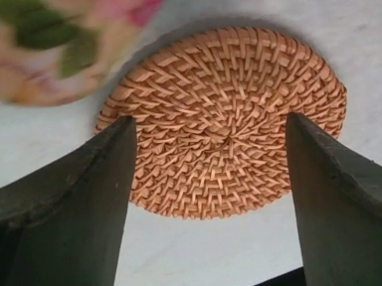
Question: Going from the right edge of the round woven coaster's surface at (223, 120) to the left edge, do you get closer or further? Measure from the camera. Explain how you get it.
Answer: Normal (right, down, forward): x=0.18, y=0.69, z=-0.70
Result: closer

